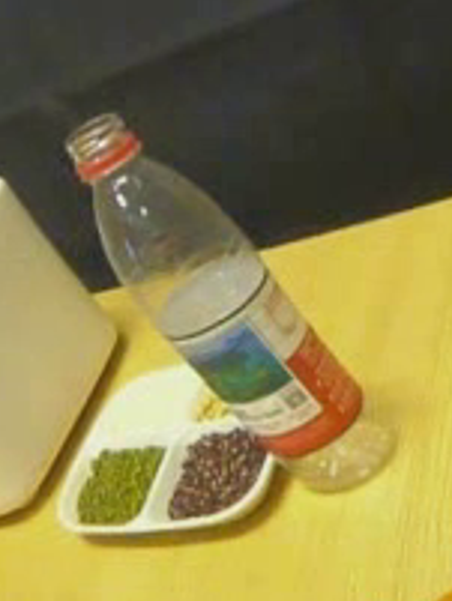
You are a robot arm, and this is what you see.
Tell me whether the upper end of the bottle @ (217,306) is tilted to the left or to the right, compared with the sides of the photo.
to the left
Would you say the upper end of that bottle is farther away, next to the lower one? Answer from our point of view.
no
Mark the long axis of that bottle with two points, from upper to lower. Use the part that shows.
(90,120) and (366,480)
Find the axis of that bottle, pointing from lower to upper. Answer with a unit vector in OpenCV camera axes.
[-0.55, -0.80, -0.26]
